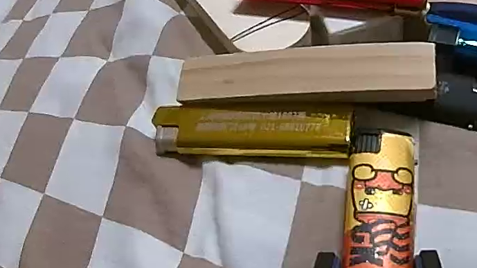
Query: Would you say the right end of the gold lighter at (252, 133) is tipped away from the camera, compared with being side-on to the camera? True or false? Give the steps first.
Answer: Ends: right (353, 136); left (152, 131)
Axis, left to right (right, down, forward): x=0.93, y=0.02, z=-0.36
Result: False.
